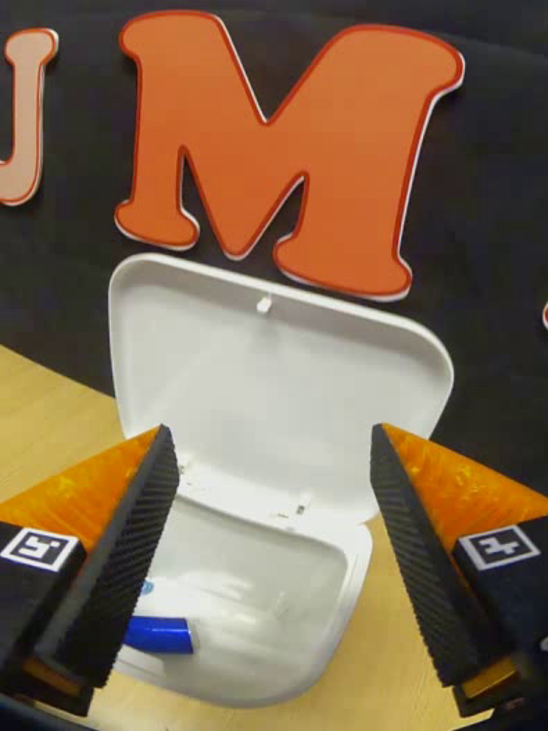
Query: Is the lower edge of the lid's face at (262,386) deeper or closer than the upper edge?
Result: Deeper
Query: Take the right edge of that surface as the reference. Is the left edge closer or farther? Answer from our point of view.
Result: Farther
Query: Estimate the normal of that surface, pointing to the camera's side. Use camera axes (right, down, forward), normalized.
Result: (-0.37, 0.50, -0.79)
